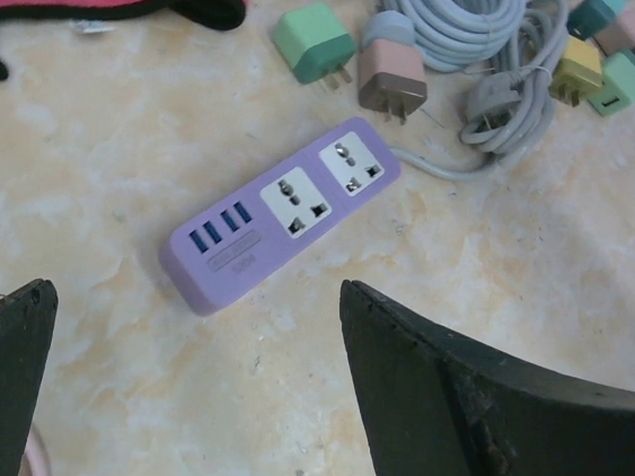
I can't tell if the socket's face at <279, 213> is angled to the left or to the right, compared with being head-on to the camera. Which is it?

To the right

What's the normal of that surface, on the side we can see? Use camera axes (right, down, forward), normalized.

(0.46, -0.29, -0.84)

